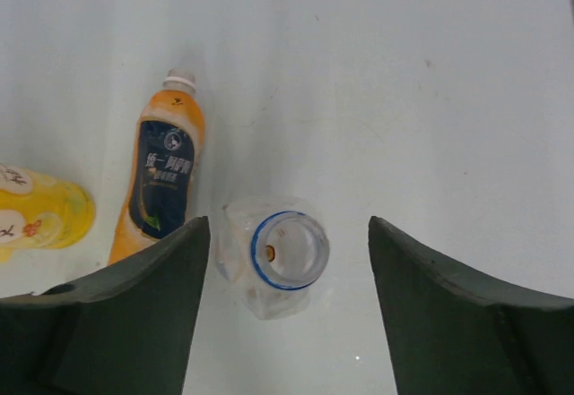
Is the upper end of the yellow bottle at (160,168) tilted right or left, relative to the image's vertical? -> Right
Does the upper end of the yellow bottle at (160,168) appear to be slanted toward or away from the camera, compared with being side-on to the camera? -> Away
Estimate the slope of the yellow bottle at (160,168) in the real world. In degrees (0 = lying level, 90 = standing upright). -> 3 degrees
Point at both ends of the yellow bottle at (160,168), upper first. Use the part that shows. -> (187,72) and (134,268)
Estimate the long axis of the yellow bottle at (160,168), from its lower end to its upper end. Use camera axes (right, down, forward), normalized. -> [0.18, -0.97, 0.19]
